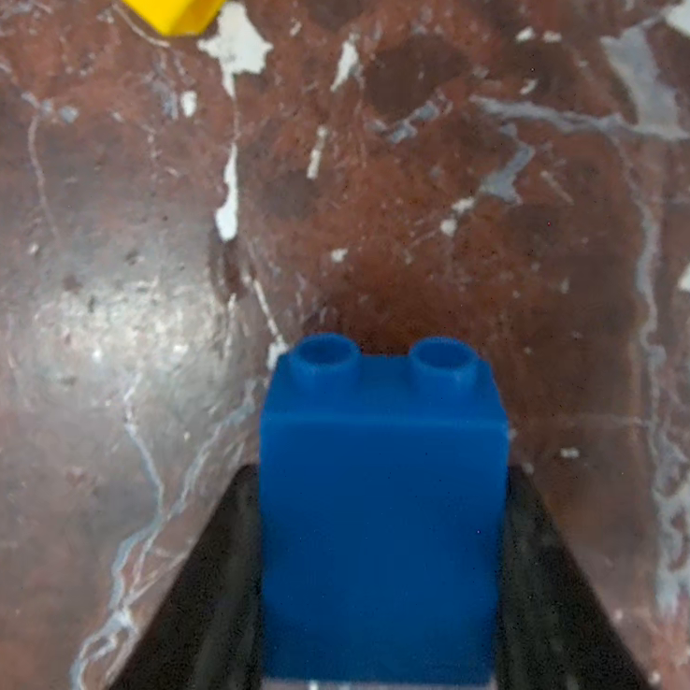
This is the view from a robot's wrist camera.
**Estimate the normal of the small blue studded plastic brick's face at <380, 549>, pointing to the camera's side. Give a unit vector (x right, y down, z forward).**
(-0.06, 0.46, -0.89)

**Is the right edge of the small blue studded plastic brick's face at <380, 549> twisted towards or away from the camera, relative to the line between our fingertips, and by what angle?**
Towards the camera by 2°.

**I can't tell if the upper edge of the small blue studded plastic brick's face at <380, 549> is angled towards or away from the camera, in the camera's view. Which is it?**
Towards the camera.

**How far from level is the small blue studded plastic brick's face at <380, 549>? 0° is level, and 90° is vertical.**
1°.

